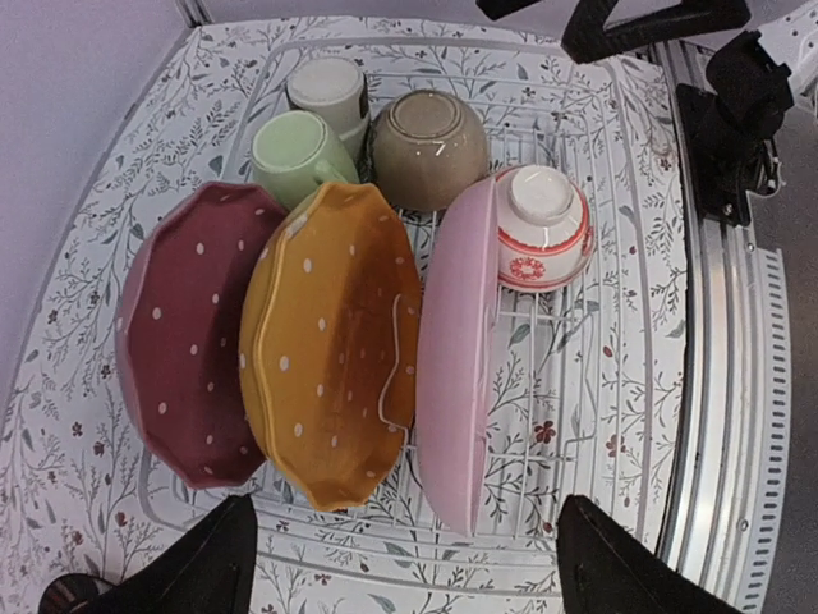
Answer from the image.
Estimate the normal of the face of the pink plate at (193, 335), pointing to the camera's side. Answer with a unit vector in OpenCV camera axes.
x=0.98, y=0.06, z=-0.21
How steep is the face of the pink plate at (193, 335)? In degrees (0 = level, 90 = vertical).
84 degrees.
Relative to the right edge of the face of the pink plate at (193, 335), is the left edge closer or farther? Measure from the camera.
Closer.
